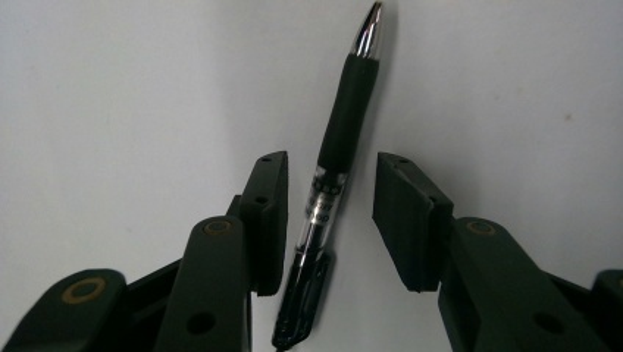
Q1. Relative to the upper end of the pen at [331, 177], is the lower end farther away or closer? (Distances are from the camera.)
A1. farther away

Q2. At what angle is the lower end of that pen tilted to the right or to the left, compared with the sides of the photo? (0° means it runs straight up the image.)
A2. 15 degrees to the left

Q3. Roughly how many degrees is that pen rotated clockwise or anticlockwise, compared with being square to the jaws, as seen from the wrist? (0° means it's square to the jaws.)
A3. 13 degrees clockwise

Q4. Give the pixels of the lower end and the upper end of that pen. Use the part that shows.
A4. [285, 351] and [377, 1]

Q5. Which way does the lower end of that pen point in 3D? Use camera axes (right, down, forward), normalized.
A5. (-0.22, 0.91, 0.35)

